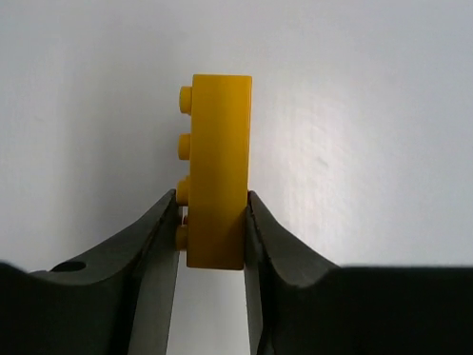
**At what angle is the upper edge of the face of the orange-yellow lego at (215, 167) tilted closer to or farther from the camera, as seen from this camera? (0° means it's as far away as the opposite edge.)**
Closer by 3 deg

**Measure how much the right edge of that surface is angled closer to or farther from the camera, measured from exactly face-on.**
Closer by 6 deg

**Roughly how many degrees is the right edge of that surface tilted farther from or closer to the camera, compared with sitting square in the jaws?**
Closer by 4 deg

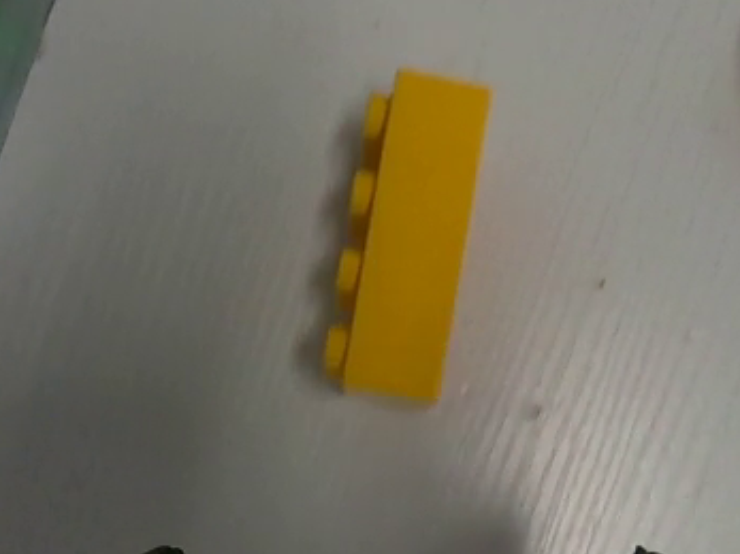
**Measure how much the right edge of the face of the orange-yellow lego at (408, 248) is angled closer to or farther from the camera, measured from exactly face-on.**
Farther by 7 deg

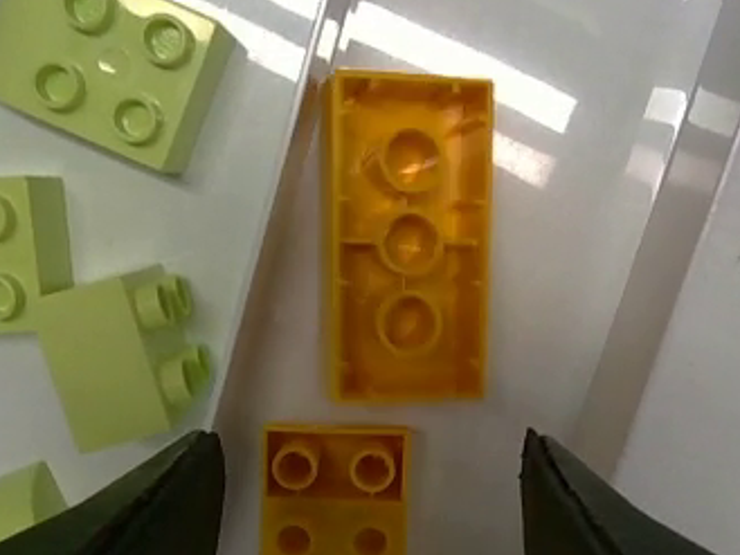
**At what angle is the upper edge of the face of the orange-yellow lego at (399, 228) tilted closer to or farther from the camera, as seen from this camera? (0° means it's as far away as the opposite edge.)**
Closer by 1 deg

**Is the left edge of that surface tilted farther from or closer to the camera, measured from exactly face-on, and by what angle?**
Closer by 3 deg

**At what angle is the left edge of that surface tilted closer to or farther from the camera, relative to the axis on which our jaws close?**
Closer by 4 deg

